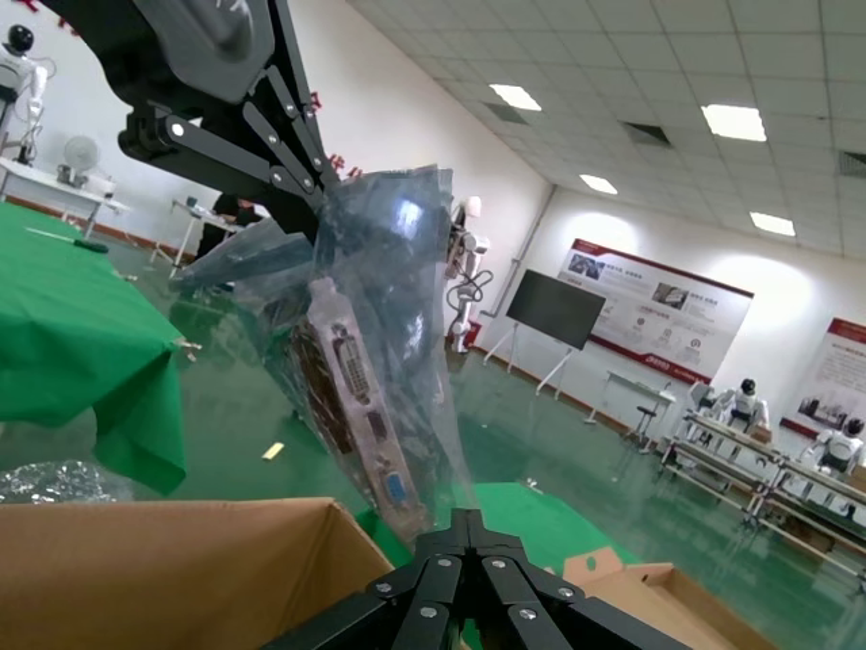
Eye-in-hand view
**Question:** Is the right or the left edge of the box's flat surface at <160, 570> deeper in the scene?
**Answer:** right

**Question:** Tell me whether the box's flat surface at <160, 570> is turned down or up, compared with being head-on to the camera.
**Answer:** down

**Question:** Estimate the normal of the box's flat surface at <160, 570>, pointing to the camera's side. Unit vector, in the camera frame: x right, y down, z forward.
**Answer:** (0.73, 0.11, -0.68)

